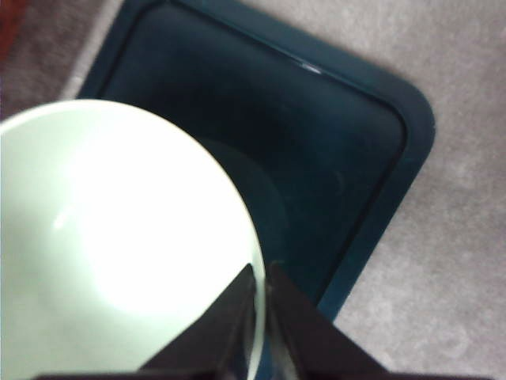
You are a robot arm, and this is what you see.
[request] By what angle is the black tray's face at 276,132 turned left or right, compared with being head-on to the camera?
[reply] 5 degrees left
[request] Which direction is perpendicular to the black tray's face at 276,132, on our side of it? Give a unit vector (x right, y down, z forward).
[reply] x=-0.15, y=0.01, z=-0.99
